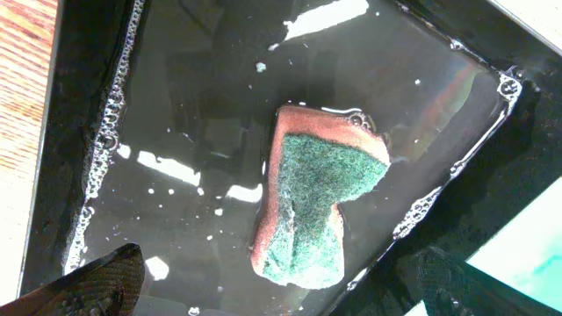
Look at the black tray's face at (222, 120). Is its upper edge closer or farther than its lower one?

Closer.

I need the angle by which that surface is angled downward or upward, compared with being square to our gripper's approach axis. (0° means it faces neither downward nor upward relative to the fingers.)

3° down.

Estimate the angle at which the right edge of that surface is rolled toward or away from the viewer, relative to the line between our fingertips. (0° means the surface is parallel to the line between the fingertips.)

5° away.

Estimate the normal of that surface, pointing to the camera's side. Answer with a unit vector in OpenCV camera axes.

x=0.08, y=0.49, z=-0.87

